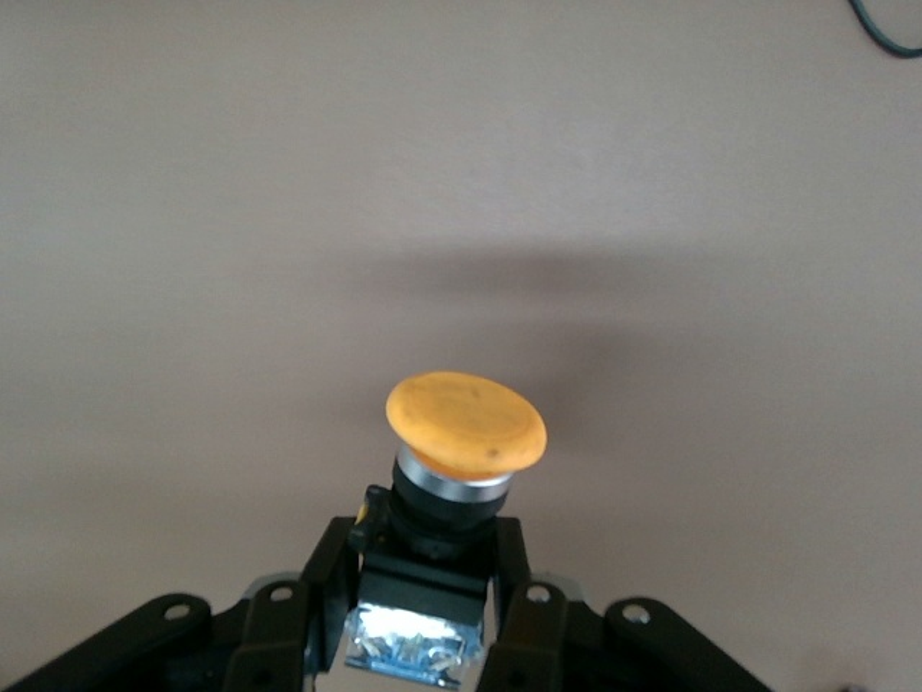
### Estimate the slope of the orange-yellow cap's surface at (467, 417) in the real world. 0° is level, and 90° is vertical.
74°

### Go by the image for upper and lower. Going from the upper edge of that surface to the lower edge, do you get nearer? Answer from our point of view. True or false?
True

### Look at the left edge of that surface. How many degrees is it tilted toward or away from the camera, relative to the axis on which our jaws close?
Toward by 10°

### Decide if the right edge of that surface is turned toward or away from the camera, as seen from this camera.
Away

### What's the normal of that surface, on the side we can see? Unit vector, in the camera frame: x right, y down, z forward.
x=0.16, y=-0.85, z=-0.49

